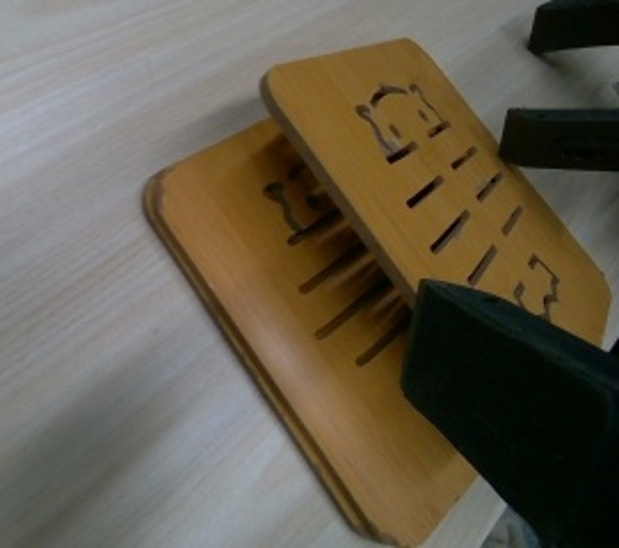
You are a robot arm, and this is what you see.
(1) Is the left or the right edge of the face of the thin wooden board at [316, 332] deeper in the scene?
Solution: the right edge
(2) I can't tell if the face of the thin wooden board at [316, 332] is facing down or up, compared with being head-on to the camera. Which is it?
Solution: up
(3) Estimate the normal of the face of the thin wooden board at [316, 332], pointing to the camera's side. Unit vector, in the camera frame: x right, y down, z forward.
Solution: [0.57, -0.30, -0.76]
